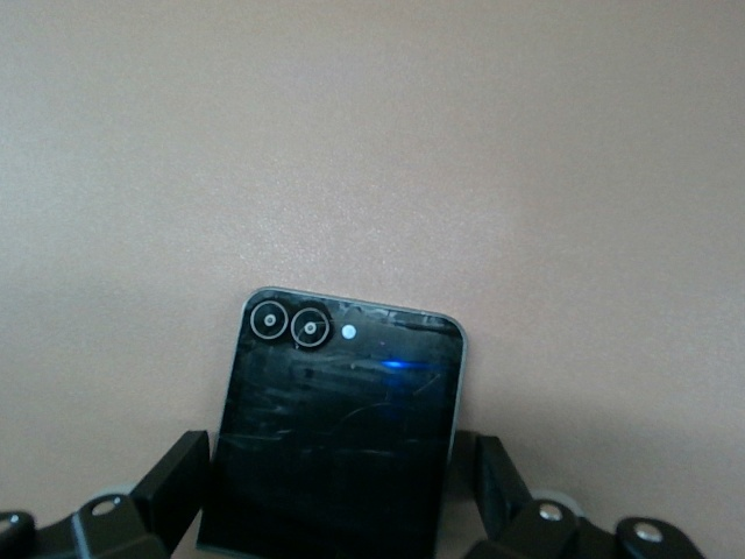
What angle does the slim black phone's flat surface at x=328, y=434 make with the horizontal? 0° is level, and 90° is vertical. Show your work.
Normal (right, down, forward): (-0.07, -0.15, -0.99)
Up: (-0.08, -0.14, -0.99)
Result: 1°.
